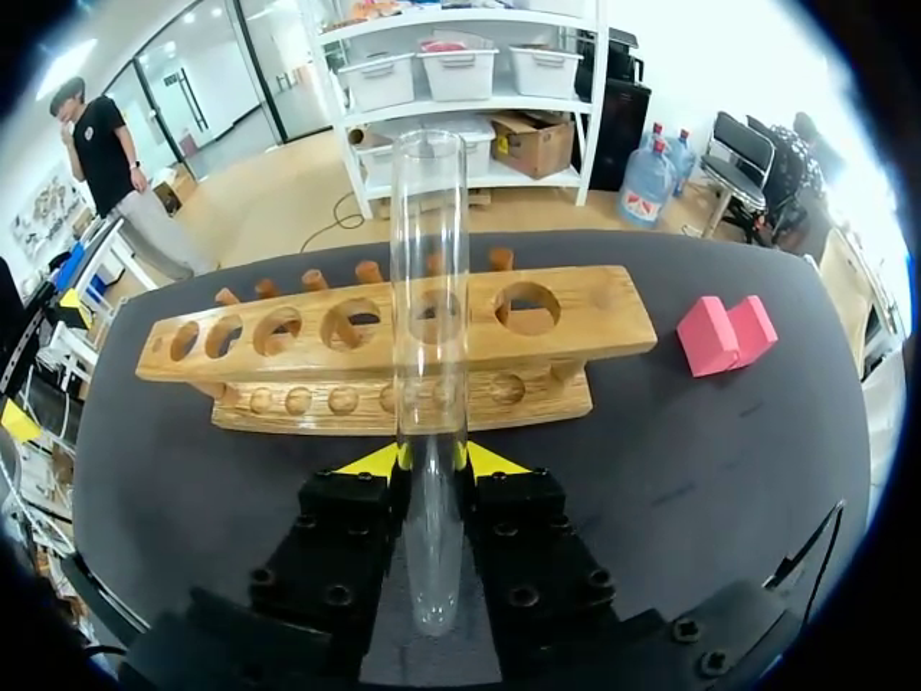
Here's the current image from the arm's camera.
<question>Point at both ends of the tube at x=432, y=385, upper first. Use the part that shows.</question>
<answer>x=429, y=130 and x=440, y=635</answer>
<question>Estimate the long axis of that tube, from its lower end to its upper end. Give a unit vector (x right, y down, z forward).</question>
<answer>x=-0.02, y=-1.00, z=-0.03</answer>
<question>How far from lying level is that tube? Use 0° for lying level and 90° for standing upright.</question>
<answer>31°</answer>
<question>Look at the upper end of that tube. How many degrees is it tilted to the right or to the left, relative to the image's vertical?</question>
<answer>1° left</answer>
